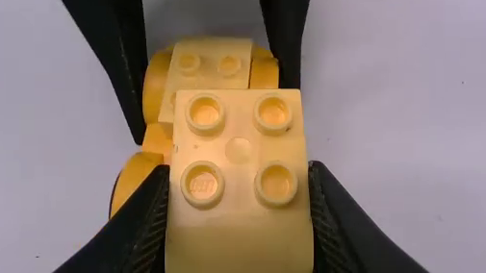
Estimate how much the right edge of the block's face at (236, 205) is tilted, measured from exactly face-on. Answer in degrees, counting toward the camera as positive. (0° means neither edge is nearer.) 0
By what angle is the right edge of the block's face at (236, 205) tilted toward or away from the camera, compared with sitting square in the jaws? 1° away from the camera
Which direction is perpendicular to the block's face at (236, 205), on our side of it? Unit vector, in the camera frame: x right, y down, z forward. (0.02, -0.18, -0.98)
